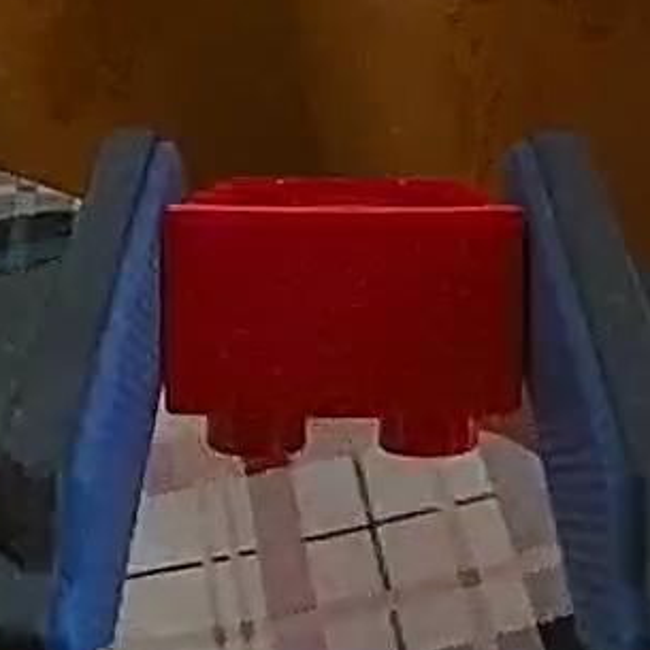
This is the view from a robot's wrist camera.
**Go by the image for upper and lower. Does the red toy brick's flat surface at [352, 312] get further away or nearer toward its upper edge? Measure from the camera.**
Nearer

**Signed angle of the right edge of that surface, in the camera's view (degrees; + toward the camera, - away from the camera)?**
1

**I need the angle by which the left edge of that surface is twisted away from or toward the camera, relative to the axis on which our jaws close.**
Away from the camera by 2 degrees

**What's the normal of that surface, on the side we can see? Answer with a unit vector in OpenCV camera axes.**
[-0.03, 0.26, -0.96]

